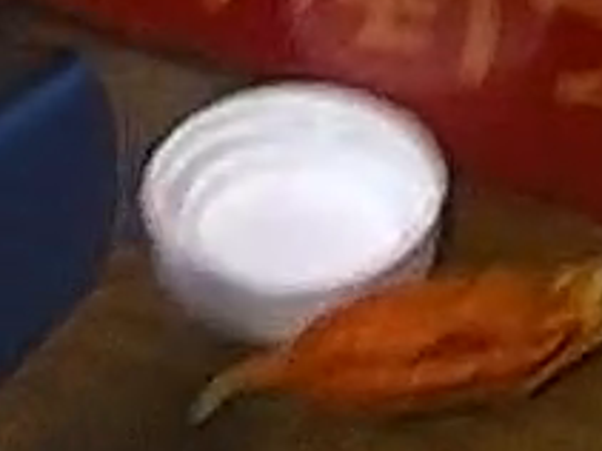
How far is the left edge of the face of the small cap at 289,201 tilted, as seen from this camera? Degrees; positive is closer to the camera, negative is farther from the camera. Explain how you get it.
Normal (right, down, forward): [-0.07, -0.65, -0.76]
Result: -5
